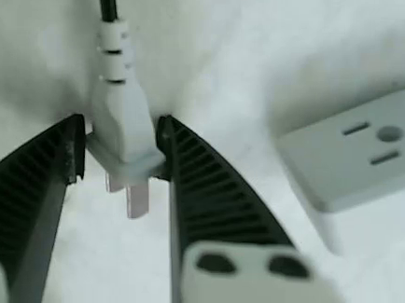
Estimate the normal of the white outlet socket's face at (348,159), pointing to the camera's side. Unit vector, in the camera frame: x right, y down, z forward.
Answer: x=-0.37, y=-0.66, z=-0.66
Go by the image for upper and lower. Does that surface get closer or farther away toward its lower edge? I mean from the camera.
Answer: Closer.
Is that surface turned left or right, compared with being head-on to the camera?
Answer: Left.
